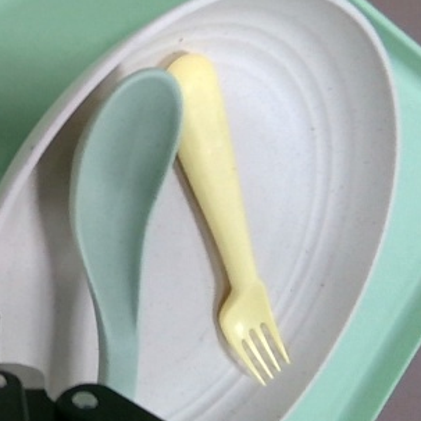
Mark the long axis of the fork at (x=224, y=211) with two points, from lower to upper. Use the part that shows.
(x=263, y=384) and (x=187, y=54)
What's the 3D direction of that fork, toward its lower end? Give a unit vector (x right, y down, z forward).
(0.17, 0.77, 0.62)
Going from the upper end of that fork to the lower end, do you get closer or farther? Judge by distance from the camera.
Farther
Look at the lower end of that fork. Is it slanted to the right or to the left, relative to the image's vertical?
Right
